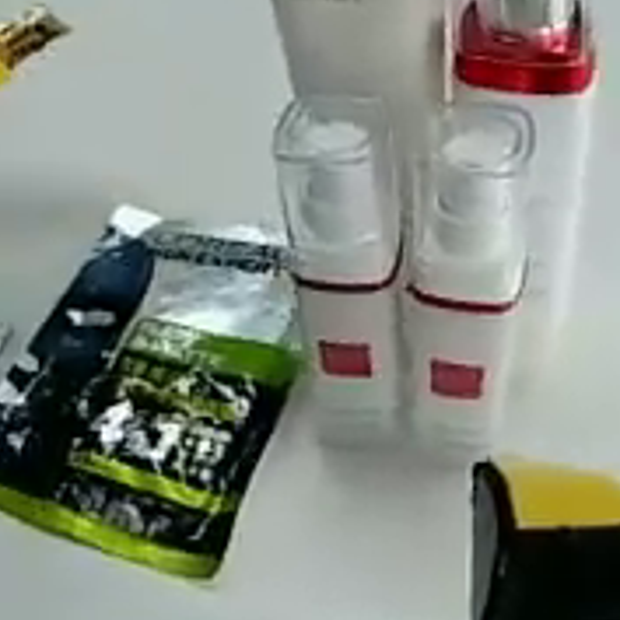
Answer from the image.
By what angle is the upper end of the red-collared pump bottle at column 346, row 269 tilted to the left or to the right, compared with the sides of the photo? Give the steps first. Ends: upper column 325, row 96; lower column 360, row 442
Result: 6 degrees left
